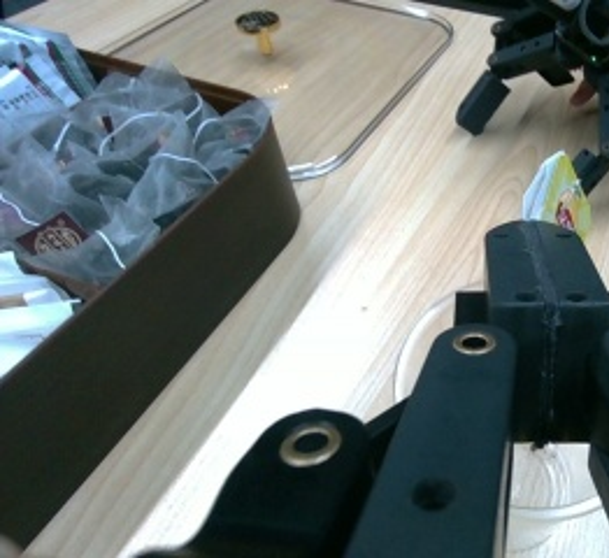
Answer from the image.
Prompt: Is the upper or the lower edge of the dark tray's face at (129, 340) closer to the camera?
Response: Upper

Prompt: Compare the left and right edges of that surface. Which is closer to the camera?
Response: Left

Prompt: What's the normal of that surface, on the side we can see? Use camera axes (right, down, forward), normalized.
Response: (0.81, 0.31, -0.50)

